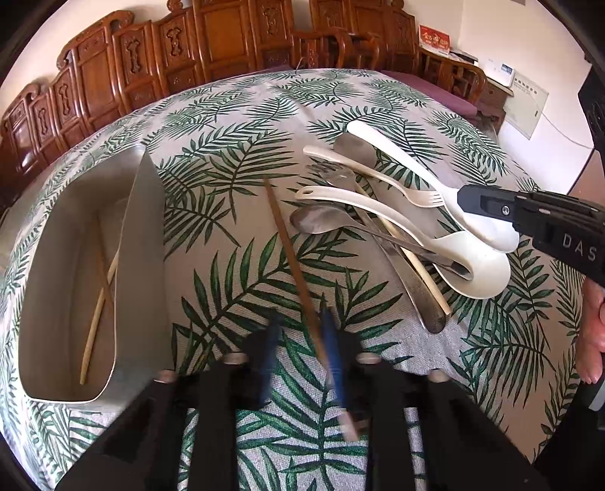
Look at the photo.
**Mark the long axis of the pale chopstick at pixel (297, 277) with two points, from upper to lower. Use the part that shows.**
(266, 178) and (329, 375)

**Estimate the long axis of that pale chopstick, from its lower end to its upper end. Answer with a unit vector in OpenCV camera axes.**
[-0.28, -0.78, 0.56]

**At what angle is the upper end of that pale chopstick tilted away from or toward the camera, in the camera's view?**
34 degrees away

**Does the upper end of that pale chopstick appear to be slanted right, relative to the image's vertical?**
no

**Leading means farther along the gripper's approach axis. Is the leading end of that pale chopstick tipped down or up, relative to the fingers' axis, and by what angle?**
42 degrees up

